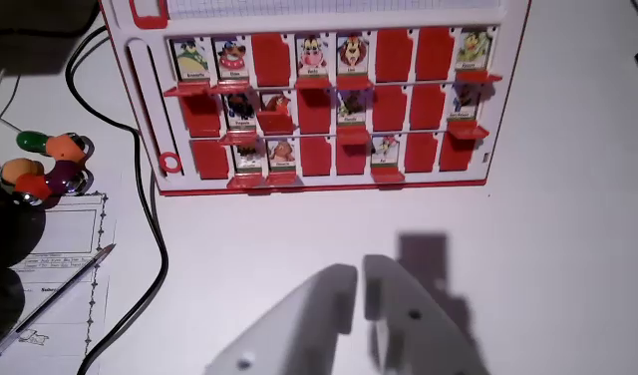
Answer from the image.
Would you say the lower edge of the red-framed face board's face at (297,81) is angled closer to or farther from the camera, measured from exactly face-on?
farther from the camera

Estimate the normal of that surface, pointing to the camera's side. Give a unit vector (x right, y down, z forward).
x=0.03, y=0.48, z=-0.88

